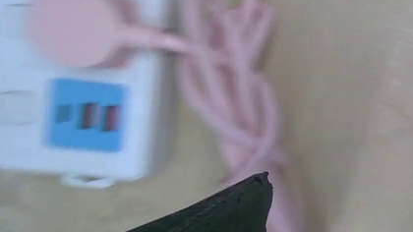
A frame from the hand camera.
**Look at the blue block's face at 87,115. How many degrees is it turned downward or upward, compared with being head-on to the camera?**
5 degrees down

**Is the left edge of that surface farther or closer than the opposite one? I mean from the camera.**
farther

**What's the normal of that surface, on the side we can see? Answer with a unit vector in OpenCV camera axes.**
x=-0.31, y=0.08, z=-0.95

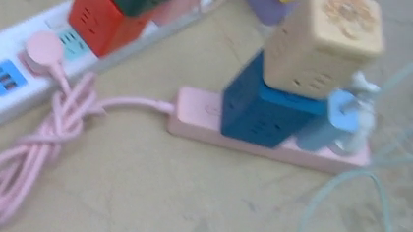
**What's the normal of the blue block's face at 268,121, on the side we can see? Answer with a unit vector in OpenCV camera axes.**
x=-0.02, y=0.79, z=-0.62

